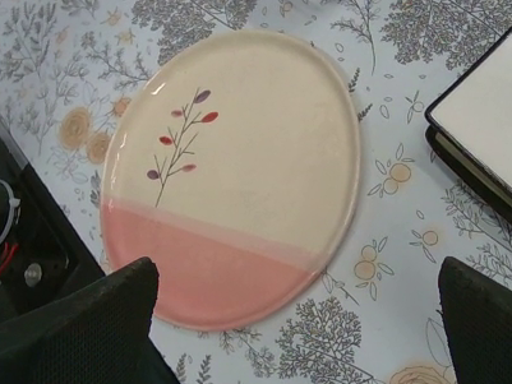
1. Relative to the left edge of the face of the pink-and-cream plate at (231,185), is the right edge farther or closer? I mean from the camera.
Closer.
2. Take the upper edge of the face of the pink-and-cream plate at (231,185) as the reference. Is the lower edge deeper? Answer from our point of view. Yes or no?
No.
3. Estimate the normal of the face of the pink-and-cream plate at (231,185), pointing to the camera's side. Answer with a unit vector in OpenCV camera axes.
[-0.49, -0.29, -0.82]
